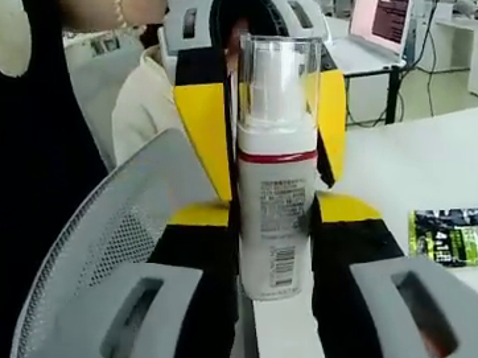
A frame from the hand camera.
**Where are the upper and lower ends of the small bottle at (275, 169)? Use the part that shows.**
(281, 36) and (269, 300)

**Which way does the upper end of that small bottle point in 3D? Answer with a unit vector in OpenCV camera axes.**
[0.02, -0.93, -0.37]

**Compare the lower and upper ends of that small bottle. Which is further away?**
the lower end

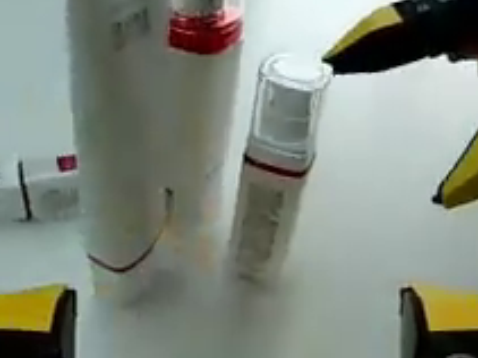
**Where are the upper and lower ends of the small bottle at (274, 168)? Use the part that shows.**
(292, 55) and (254, 280)

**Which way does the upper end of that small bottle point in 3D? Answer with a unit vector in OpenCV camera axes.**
[0.10, -0.80, -0.59]

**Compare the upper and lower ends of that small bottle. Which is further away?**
the lower end

